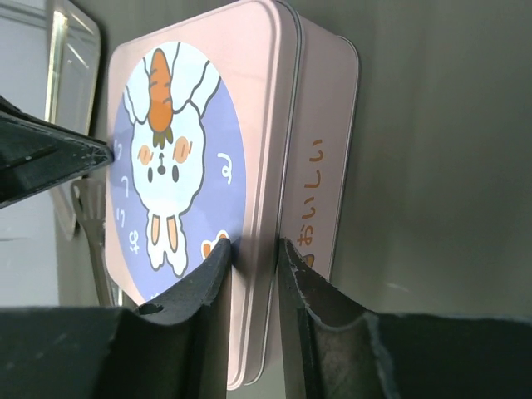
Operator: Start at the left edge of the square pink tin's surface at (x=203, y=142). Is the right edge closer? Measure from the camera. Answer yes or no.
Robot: Yes.
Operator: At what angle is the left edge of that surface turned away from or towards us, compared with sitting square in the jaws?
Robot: 46 deg away from us.
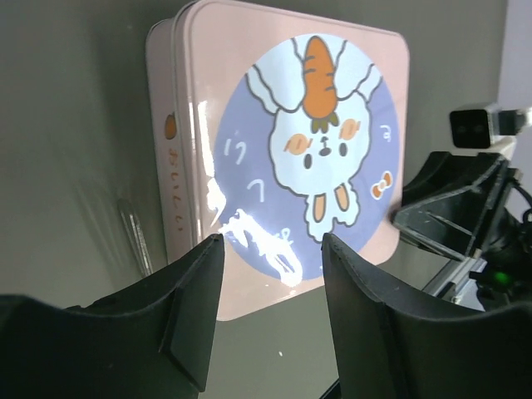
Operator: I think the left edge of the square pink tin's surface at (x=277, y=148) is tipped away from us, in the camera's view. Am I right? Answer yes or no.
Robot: No.
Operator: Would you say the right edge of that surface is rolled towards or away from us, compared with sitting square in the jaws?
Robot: Away from us.
